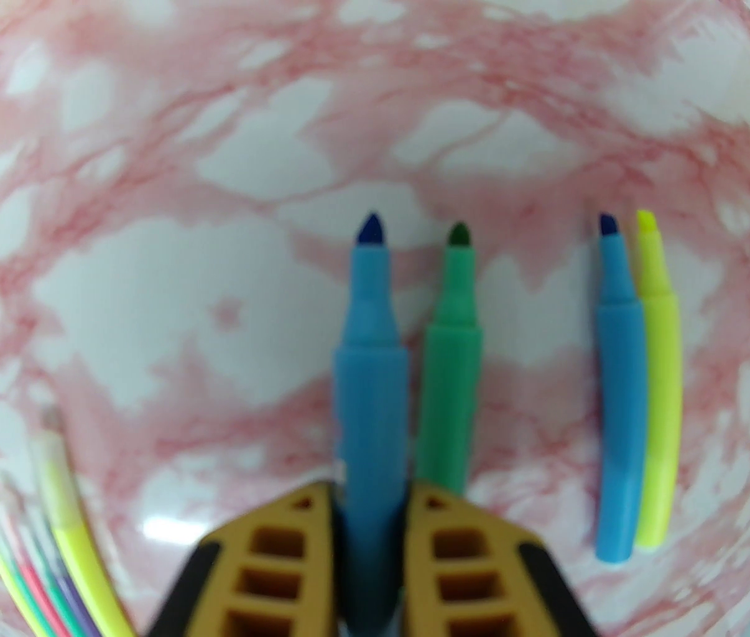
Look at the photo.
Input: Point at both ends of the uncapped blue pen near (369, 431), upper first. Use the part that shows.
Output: (369, 214) and (371, 636)
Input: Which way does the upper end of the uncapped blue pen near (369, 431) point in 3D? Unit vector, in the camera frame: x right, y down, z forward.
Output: [0.00, -1.00, 0.00]
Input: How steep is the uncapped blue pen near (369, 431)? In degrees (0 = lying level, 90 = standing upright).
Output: 4°
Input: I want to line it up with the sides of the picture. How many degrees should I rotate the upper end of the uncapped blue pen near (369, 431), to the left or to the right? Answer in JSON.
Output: {"turn": "none", "degrees": 0}
